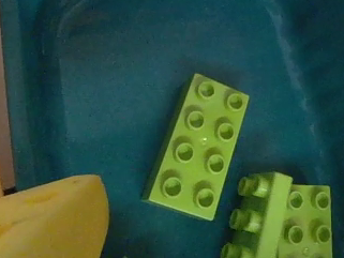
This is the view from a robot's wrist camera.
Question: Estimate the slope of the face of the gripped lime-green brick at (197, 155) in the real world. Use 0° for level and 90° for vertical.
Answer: 2 deg

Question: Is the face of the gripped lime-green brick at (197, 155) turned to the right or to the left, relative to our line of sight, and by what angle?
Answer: 17 deg to the right

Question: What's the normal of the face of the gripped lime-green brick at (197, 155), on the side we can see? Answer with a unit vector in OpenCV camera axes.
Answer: x=0.23, y=-0.13, z=-0.96

